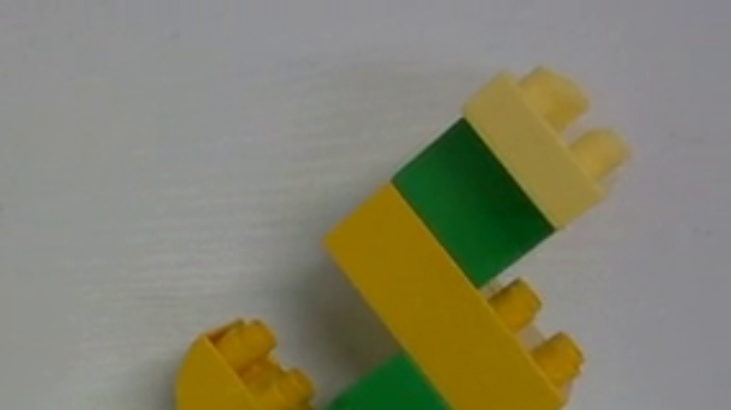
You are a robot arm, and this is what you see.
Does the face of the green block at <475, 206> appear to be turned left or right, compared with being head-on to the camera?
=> Left.
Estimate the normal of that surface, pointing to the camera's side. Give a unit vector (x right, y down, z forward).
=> [-0.26, 0.09, -0.96]
